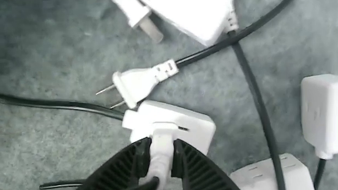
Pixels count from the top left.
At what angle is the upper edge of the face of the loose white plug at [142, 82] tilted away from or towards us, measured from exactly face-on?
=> Towards by 5°.
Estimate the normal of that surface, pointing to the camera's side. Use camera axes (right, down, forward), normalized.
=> [0.03, 0.13, -0.99]
